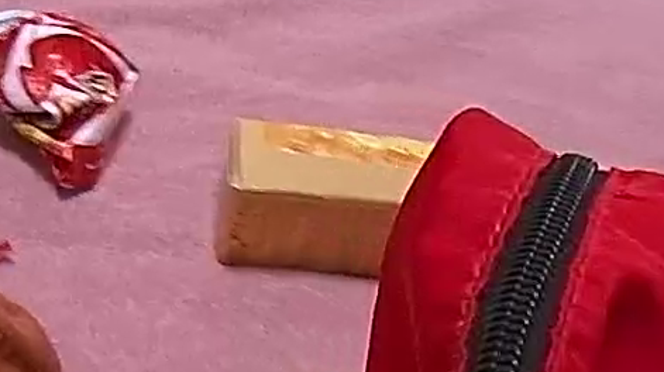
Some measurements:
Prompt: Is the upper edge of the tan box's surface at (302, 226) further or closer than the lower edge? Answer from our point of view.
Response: Closer

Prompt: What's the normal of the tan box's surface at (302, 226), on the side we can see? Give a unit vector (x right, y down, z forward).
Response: [0.12, 0.61, -0.78]

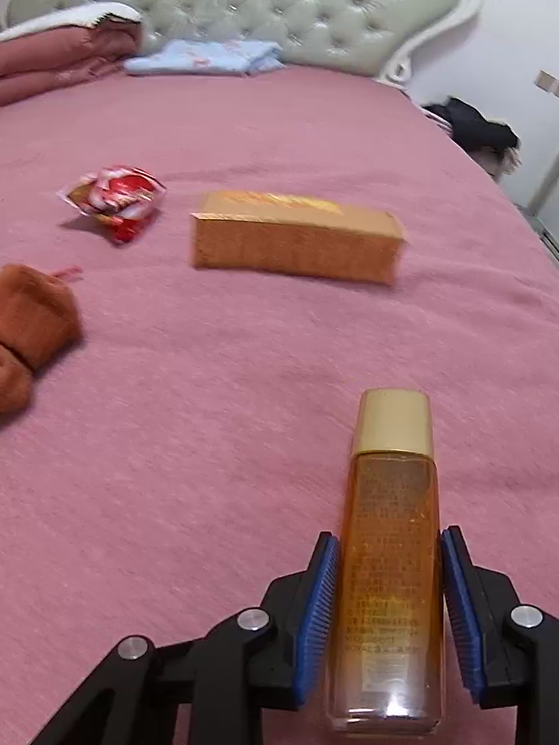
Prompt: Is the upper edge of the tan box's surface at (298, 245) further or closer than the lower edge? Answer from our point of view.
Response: Closer

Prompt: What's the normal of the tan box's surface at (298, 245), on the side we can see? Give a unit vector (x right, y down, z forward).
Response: [0.06, 0.69, -0.73]

